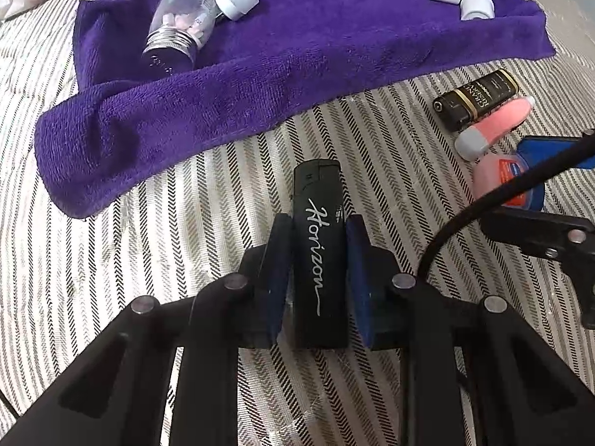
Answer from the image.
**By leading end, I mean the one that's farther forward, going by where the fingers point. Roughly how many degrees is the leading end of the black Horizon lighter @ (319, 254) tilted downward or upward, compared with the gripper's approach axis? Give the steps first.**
Ends: upper (313, 159); lower (326, 349)
Axis, lower to upper (right, down, forward): x=-0.04, y=-0.97, z=0.23
Fingers: x=0.05, y=-0.50, z=0.87
Result: upward by 47 degrees

